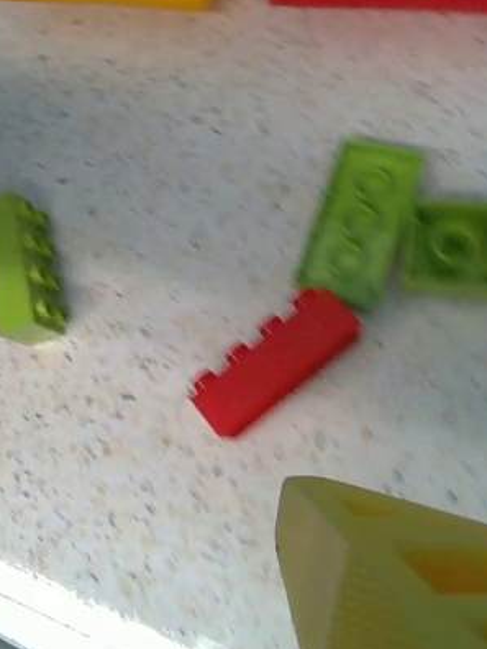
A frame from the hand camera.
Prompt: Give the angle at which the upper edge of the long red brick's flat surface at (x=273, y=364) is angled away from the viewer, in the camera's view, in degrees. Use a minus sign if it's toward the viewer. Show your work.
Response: Normal (right, down, forward): (-0.16, -0.17, -0.97)
Result: 7

